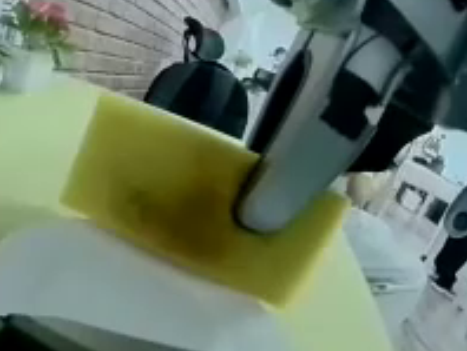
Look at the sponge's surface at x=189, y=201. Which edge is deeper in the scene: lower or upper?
lower

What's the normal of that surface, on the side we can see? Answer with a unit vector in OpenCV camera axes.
(0.10, 0.23, -0.97)

